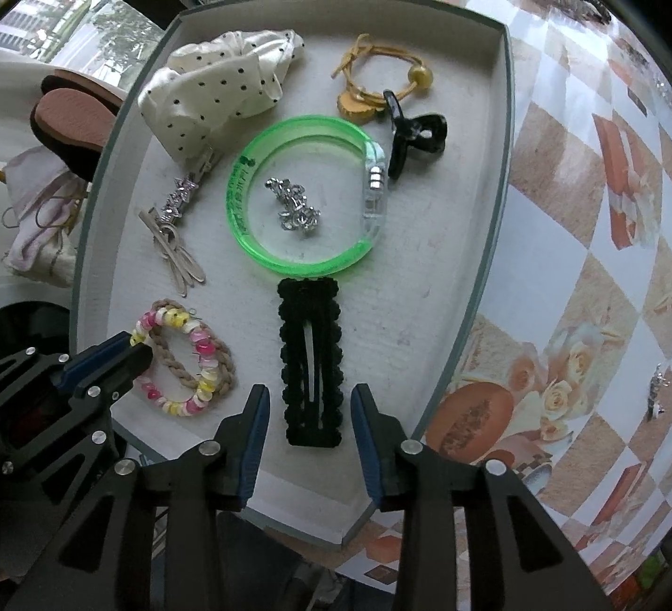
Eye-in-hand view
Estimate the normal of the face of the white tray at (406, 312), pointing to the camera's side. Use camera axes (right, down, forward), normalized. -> (-0.16, 0.08, -0.98)
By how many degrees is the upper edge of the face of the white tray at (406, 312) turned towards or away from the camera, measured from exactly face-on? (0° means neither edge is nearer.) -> Towards by 6°
